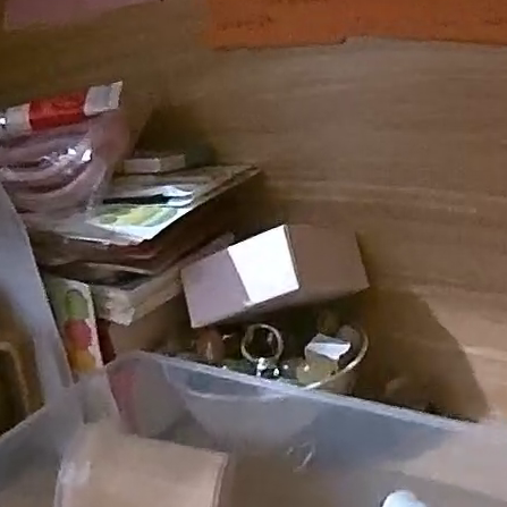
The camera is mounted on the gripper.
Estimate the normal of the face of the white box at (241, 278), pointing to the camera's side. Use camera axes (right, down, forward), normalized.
(-0.60, 0.02, -0.80)
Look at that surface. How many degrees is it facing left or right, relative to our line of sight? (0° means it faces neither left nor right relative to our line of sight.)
38 deg left.
